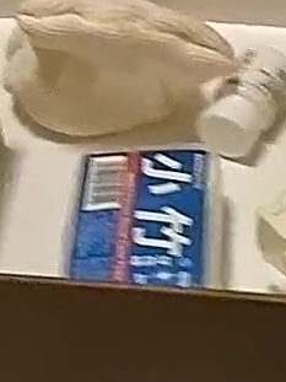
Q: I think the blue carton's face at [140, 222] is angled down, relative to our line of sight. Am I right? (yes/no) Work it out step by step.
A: Normal (right, down, forward): (-0.13, -0.67, -0.73)
Result: no
